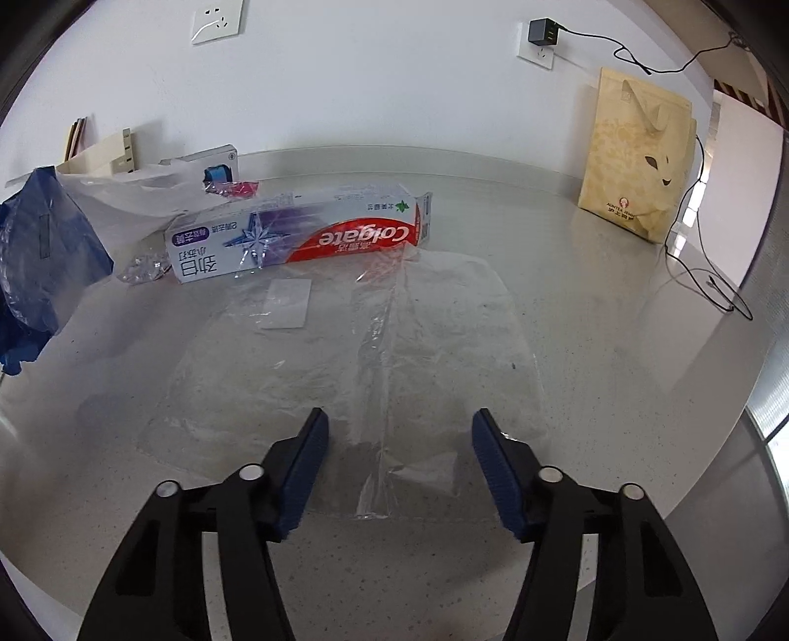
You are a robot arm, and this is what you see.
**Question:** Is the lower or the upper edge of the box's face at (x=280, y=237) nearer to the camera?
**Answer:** upper

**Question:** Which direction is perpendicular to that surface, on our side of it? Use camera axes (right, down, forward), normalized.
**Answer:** (0.31, 0.56, -0.77)

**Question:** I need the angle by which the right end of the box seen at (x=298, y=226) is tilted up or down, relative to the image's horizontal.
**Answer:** 10° up

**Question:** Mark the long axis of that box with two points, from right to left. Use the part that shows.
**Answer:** (x=432, y=212) and (x=168, y=258)

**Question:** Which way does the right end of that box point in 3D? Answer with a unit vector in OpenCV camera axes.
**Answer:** (0.95, -0.18, 0.27)

